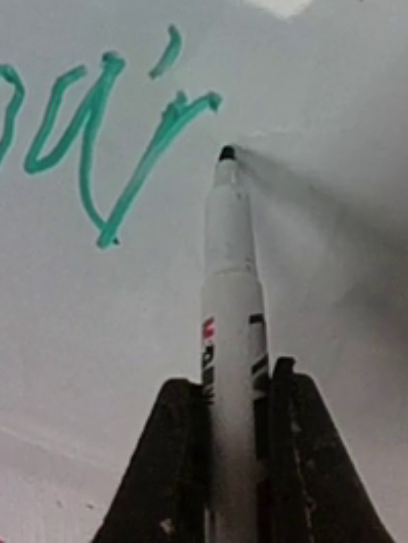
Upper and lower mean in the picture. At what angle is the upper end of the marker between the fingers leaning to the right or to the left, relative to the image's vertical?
to the left by 2°

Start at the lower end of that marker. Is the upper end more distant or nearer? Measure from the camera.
more distant

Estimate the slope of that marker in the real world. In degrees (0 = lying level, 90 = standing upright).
29°

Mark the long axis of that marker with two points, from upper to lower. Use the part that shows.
x=226, y=146 and x=243, y=542

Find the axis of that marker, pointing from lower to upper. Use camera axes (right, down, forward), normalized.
(0.01, -0.64, 0.77)

